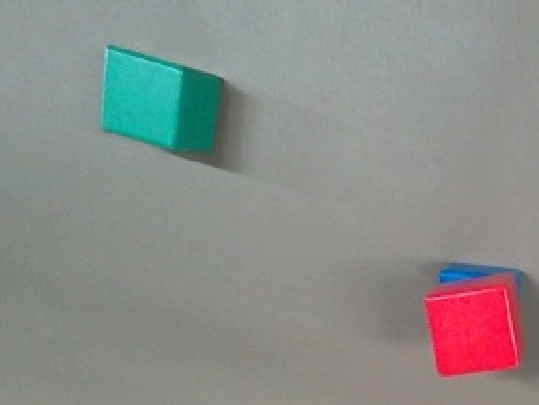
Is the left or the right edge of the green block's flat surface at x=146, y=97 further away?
Left.
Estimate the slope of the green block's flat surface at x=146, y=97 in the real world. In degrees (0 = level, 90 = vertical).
1°.
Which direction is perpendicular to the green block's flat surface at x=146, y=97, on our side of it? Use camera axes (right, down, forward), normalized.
(-0.37, 0.03, -0.93)
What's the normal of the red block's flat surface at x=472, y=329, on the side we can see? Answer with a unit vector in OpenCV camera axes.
(-0.39, 0.03, -0.92)
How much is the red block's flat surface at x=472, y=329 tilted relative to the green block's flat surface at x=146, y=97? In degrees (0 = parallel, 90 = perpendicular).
1°.
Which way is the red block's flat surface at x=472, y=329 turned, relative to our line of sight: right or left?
Left.
